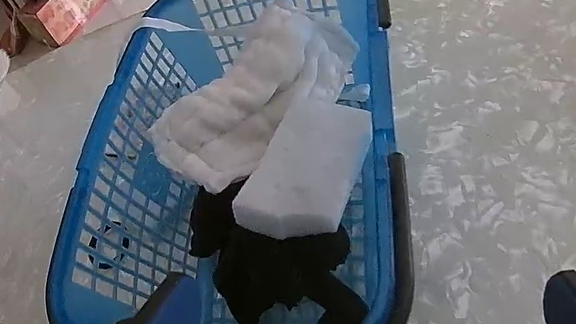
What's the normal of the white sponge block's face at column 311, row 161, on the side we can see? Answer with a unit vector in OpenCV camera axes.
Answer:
[-0.09, -0.60, -0.80]
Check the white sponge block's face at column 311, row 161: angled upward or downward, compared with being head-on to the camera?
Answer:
Upward.
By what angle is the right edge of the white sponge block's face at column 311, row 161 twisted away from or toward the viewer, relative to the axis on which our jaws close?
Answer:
Away from the viewer by 4 degrees.
